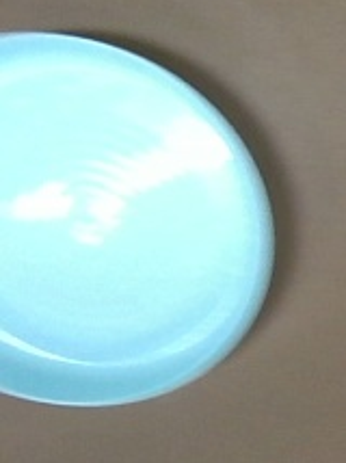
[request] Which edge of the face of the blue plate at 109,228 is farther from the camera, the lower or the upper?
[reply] Lower
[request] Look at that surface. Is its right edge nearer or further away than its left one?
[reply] Nearer
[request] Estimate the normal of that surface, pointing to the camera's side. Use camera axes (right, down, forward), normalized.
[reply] x=-0.40, y=0.21, z=-0.89
